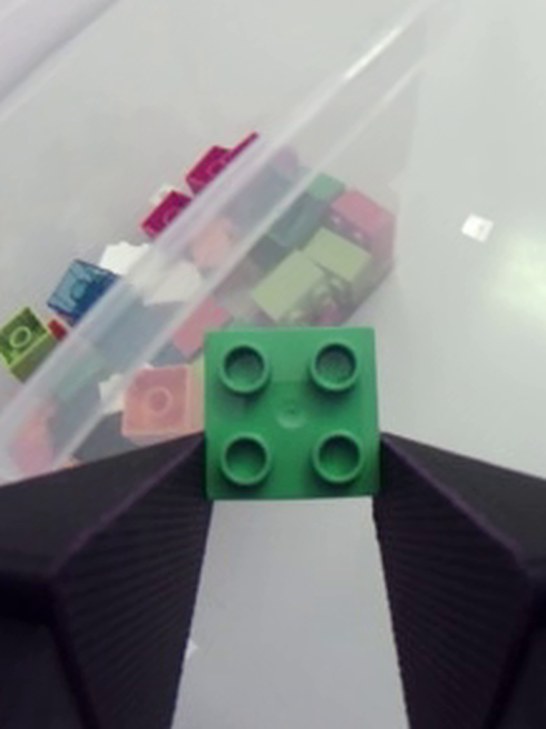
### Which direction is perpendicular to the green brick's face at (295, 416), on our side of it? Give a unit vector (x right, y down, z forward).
x=-0.04, y=-0.26, z=-0.97

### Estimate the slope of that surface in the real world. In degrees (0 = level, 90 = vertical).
13 degrees.

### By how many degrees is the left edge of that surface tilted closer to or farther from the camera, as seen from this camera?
0 degrees.

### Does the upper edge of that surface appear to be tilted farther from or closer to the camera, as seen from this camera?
Farther from the camera.

